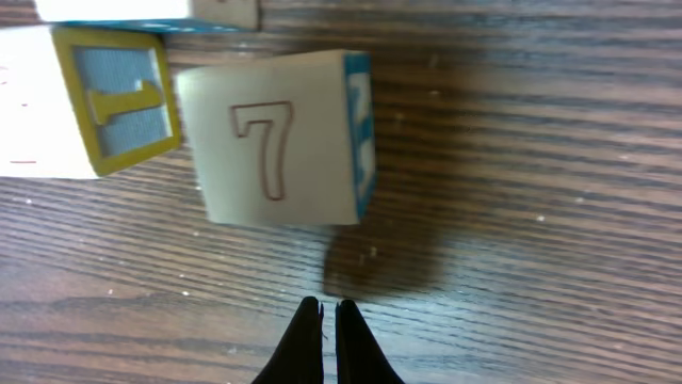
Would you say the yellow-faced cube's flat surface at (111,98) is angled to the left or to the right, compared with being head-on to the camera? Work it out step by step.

Normal (right, down, forward): [0.98, 0.04, -0.20]
Result: right

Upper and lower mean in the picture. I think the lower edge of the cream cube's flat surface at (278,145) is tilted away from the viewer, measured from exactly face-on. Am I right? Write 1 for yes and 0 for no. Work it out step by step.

Normal (right, down, forward): [-0.20, 0.35, -0.92]
Result: 1

